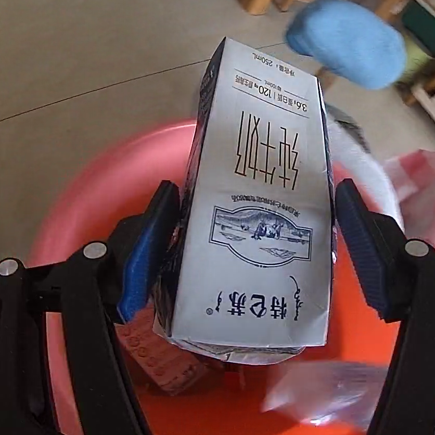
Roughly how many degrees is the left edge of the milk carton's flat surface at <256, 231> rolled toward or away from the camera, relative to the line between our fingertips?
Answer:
24 degrees toward the camera.
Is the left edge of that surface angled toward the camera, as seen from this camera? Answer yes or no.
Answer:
Yes.
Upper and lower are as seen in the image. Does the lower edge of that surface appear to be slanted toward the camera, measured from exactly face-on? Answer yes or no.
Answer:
Yes.
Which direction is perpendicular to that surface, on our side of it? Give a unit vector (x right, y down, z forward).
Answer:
[0.30, -0.27, -0.91]
